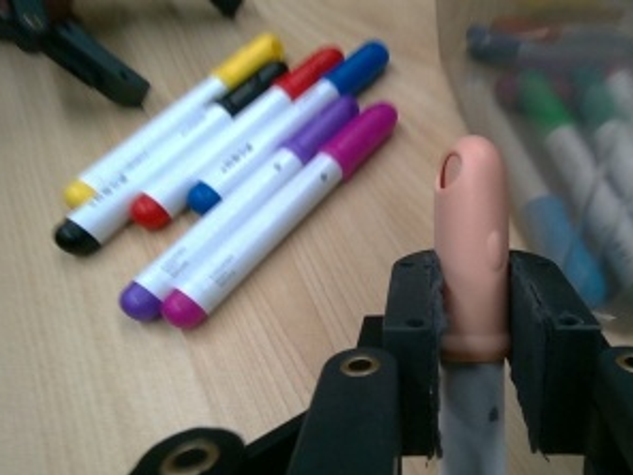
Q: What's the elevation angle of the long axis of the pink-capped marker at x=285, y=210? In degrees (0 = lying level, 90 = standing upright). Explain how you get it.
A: Ends: right x=391, y=106; left x=171, y=323
Axis, left to right (right, down, forward): (0.62, -0.69, 0.37)
Up: (-0.19, -0.60, -0.78)
Result: 0°.
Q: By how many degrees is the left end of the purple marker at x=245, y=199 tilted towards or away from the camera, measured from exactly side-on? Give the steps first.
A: Ends: left x=124, y=310; right x=354, y=100
Axis, right to left (right, down, forward): (-0.62, 0.69, -0.37)
Result: Towards by 21°.
